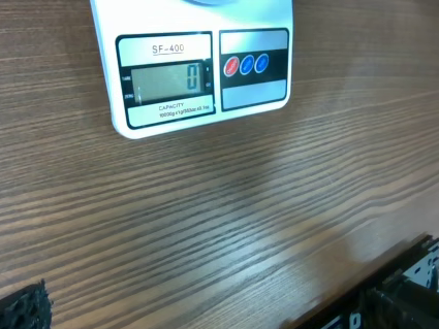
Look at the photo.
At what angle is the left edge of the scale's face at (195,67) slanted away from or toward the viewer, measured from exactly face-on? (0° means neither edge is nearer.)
32 degrees toward
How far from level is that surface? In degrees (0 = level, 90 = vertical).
7 degrees
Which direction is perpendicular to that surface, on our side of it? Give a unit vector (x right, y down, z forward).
x=0.59, y=0.25, z=-0.77
